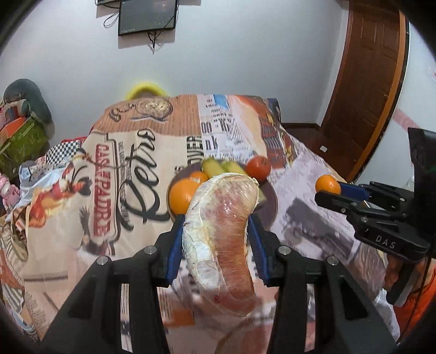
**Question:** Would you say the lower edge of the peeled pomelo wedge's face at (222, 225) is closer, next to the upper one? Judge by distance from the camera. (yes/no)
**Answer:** Yes.

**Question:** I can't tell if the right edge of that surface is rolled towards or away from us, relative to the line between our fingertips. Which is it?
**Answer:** Away.

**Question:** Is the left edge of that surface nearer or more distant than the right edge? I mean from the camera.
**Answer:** Nearer.

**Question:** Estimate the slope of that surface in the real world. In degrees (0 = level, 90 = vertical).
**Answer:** 20°.

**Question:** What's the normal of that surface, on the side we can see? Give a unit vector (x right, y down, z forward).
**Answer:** (0.34, -0.49, -0.80)

